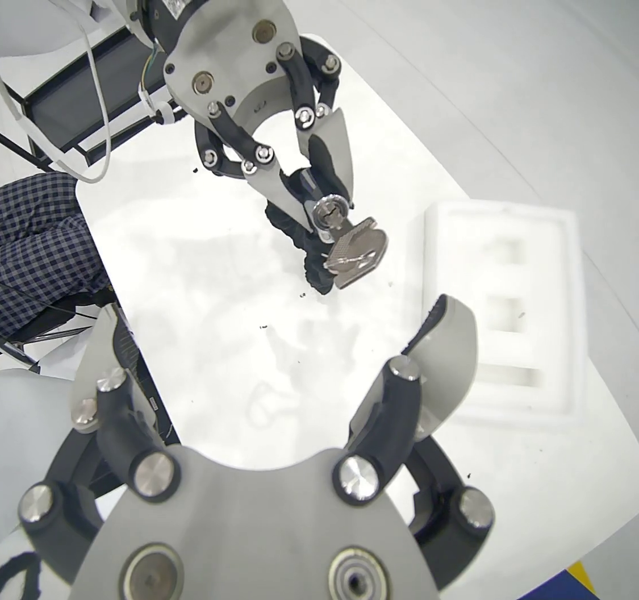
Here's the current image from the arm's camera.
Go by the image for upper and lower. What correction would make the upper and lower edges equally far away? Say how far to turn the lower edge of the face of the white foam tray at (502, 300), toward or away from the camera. turn it 6 degrees away from the camera
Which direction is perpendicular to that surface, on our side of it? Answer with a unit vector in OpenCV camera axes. (0.02, -0.09, -1.00)
